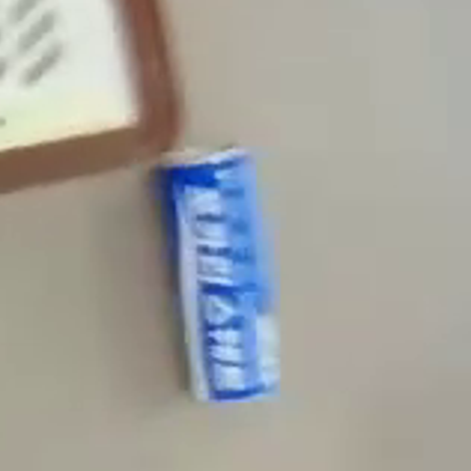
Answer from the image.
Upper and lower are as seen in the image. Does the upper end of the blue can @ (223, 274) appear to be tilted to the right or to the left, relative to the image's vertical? left
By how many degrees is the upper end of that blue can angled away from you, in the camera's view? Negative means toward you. -10
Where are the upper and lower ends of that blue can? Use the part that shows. (202, 148) and (238, 401)
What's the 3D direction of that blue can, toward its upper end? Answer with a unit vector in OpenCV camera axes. [-0.16, -0.98, -0.14]
